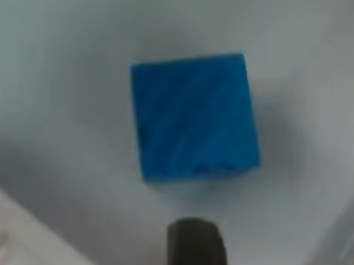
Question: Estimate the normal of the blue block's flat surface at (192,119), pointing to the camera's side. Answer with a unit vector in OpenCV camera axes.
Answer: x=0.04, y=-0.17, z=-0.98

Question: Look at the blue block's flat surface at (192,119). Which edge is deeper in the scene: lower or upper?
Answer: The upper edge.

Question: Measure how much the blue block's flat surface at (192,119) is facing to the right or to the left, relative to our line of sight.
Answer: To the right by 4 degrees.

